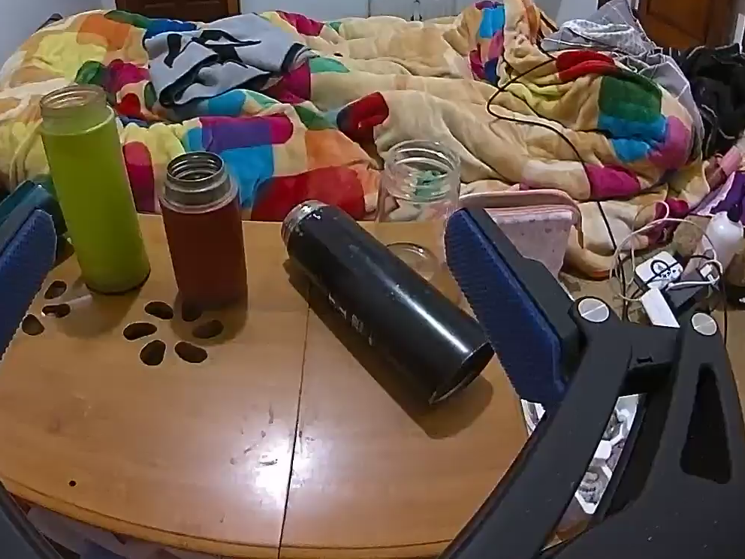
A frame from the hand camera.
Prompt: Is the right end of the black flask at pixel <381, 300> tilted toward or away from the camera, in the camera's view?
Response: Toward

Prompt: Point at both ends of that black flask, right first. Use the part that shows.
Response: <472, 382> and <290, 213>

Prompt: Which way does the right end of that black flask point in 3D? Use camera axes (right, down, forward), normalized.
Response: (0.62, 0.57, -0.53)

